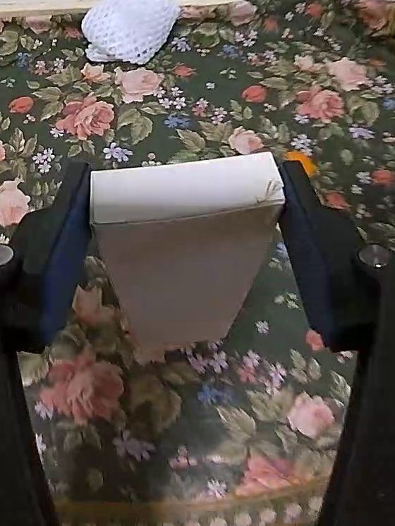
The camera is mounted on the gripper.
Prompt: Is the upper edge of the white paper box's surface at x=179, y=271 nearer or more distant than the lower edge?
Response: nearer

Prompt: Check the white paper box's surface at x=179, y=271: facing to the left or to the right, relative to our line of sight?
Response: to the right

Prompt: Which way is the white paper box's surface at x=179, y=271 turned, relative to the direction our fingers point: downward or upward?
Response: downward

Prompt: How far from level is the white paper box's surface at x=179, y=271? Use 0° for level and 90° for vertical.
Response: 89 degrees

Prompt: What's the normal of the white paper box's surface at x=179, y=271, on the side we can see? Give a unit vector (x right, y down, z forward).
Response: (0.15, 0.92, -0.36)

